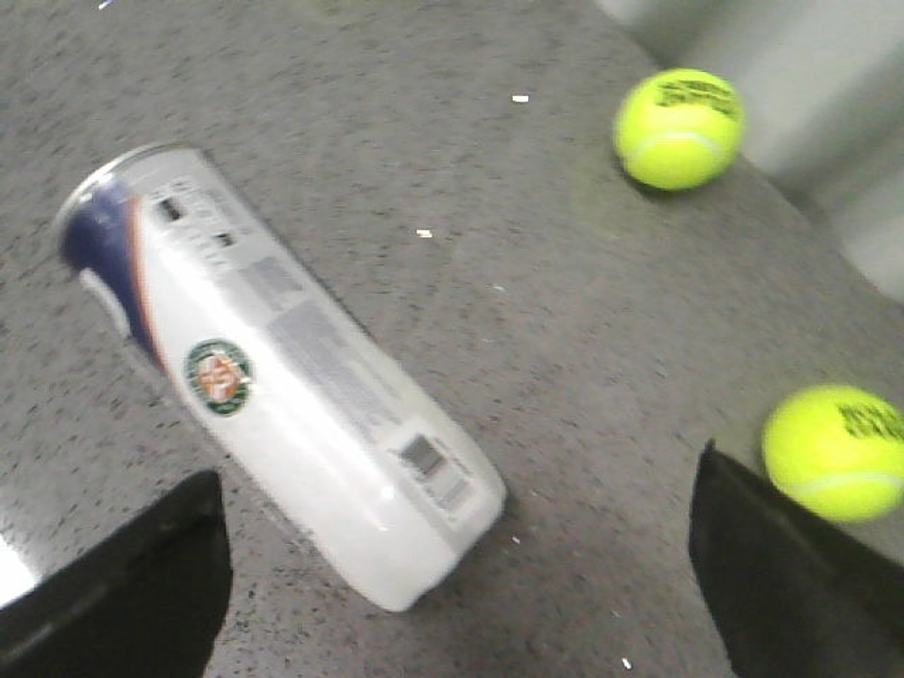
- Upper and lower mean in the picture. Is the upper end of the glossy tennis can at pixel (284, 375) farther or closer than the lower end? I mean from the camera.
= farther
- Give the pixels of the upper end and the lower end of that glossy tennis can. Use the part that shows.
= (102, 167) and (452, 568)
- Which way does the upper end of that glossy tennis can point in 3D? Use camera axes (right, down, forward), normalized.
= (-0.67, -0.74, 0.08)
